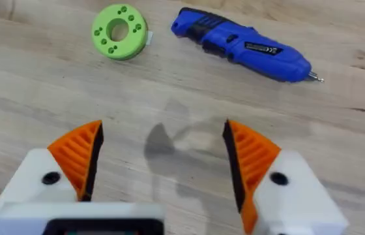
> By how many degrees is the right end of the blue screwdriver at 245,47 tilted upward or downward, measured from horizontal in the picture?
24 degrees downward
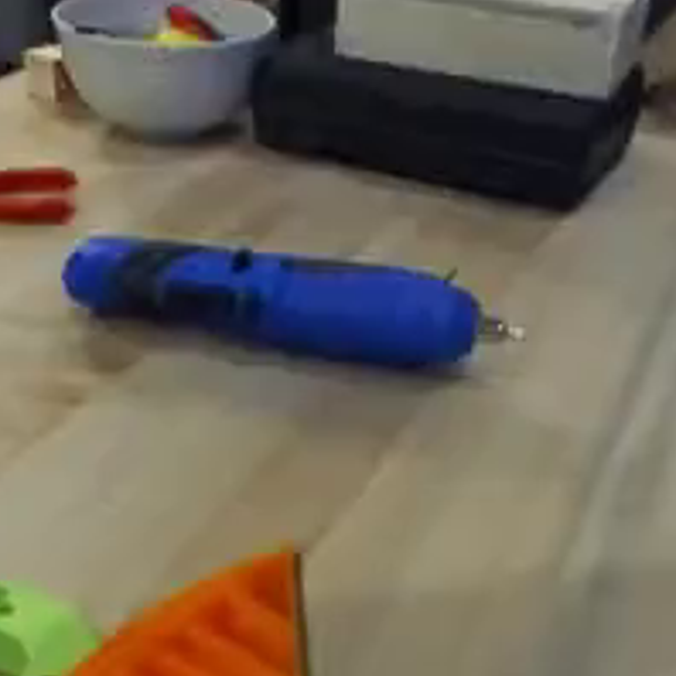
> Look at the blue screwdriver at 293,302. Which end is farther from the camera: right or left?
The left end
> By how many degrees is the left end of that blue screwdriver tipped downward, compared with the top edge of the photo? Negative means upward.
-9
